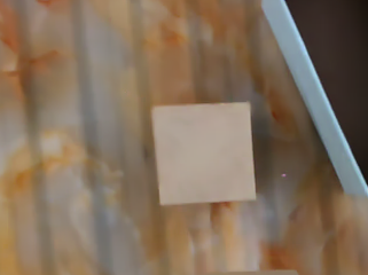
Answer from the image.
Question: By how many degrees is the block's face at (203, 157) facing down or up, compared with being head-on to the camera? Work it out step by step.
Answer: Normal (right, down, forward): (-0.12, -0.08, -0.99)
Result: 2 degrees up.

